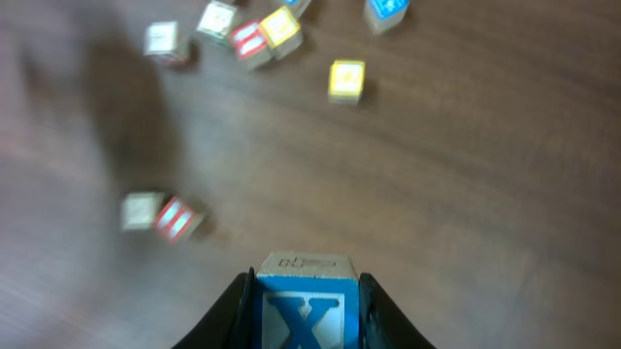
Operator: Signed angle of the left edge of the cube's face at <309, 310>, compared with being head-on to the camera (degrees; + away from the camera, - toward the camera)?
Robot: -2
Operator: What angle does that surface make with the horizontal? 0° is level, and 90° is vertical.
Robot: 8°
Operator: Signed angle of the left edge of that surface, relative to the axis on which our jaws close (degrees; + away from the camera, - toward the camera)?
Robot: -2
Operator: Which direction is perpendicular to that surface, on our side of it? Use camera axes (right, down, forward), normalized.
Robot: x=0.04, y=0.03, z=-1.00
